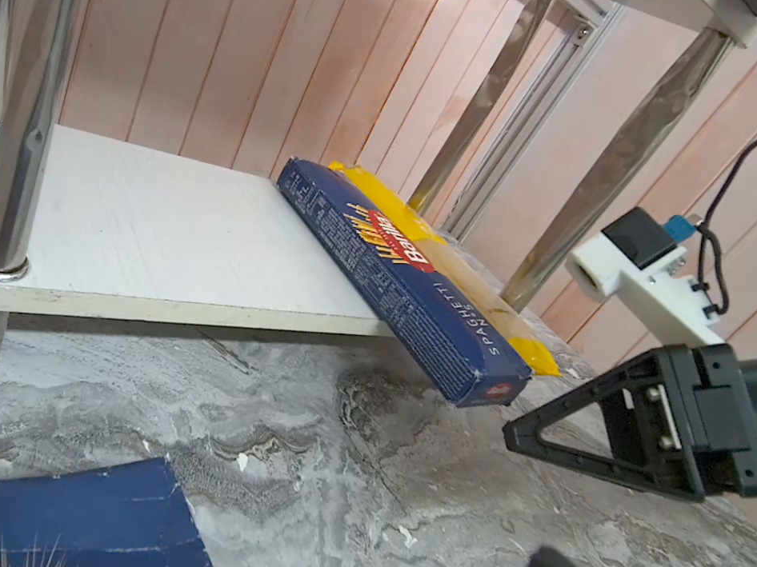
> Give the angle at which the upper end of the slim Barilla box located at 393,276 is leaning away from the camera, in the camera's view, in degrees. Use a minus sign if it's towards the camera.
32
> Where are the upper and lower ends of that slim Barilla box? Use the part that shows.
290,159 and 507,404
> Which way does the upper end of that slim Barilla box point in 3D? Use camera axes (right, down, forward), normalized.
(-0.57, -0.65, 0.50)
